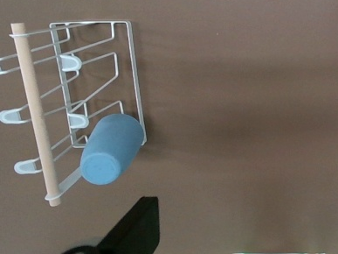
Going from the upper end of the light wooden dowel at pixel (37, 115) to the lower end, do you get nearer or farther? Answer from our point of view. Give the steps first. Ends: lower (56, 205); upper (17, 23)
Axis, upper to lower (right, down, forward): (0.11, 0.92, 0.37)
Result: farther
